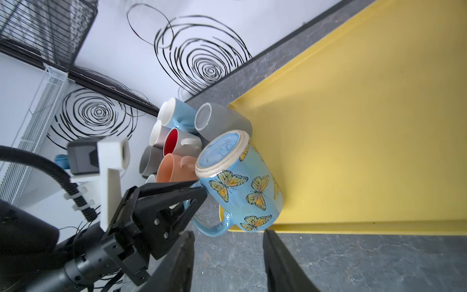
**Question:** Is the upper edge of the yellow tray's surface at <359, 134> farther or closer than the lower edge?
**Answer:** farther

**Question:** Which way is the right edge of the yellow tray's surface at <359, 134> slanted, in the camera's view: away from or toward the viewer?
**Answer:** toward

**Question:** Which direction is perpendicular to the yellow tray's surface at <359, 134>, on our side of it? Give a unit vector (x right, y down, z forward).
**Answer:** [-0.70, -0.28, -0.66]

